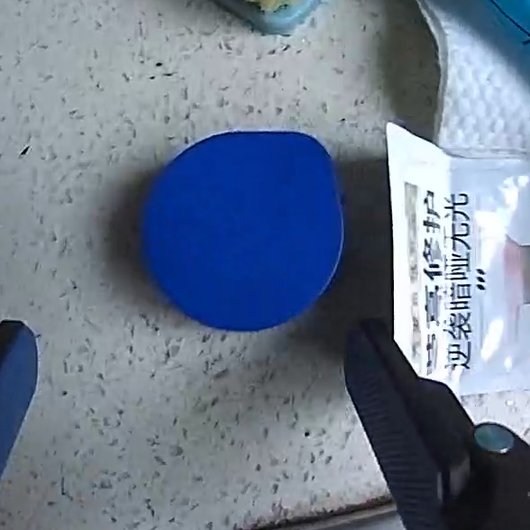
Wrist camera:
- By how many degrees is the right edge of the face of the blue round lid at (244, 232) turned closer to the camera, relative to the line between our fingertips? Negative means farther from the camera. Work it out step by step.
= Normal (right, down, forward): x=0.00, y=-0.10, z=-1.00
Line between the fingertips: x=0.99, y=-0.01, z=0.14
Result: 7
